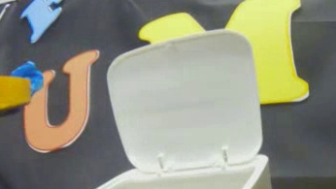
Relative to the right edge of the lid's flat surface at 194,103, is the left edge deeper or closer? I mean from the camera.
deeper
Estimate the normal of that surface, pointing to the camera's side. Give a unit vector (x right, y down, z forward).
(-0.42, 0.06, -0.90)
